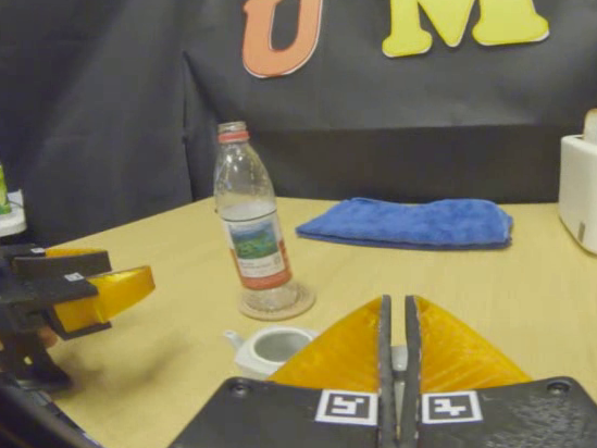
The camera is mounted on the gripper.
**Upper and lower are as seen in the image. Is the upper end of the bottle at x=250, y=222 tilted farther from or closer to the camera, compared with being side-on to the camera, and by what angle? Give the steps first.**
Ends: upper x=229, y=122; lower x=281, y=319
Axis, lower to upper (right, down, forward): x=-0.19, y=-0.95, z=-0.26
Result: Closer by 15 degrees.

